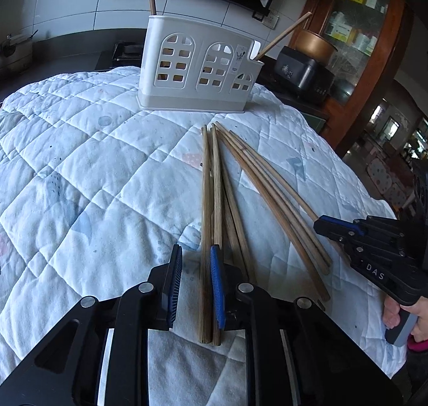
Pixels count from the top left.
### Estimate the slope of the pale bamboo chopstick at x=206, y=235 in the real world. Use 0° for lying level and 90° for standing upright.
0°.

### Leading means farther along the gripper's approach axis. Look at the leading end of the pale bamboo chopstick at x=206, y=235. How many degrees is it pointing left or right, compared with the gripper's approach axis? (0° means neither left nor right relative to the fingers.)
2° right.

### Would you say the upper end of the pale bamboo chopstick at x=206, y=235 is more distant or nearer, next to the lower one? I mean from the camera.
More distant.

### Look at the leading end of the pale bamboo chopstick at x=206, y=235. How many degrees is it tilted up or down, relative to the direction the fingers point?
36° up.

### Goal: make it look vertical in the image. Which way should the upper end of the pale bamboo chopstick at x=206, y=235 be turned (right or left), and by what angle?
0°.

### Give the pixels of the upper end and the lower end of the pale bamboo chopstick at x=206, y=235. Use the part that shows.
x=206, y=125 and x=204, y=343

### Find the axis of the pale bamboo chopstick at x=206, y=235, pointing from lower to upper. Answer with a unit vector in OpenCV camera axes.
[-0.02, -0.78, 0.62]

